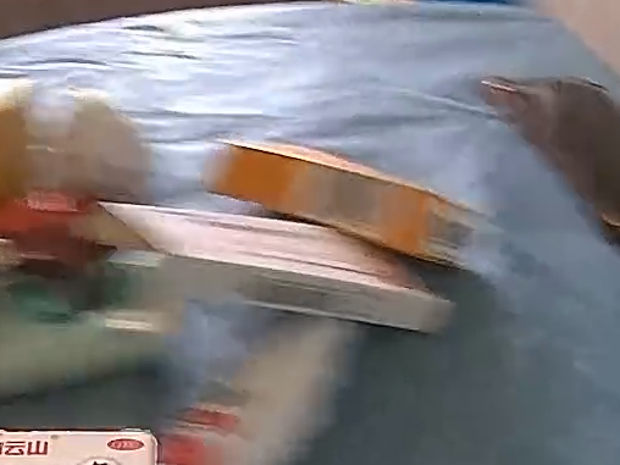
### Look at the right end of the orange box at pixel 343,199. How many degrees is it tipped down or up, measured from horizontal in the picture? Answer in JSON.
{"direction": "down", "degrees": 19}

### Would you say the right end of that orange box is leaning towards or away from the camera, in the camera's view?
towards

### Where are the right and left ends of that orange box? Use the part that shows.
470,248 and 212,158

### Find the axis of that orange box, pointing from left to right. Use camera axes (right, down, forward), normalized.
(0.82, 0.29, -0.50)

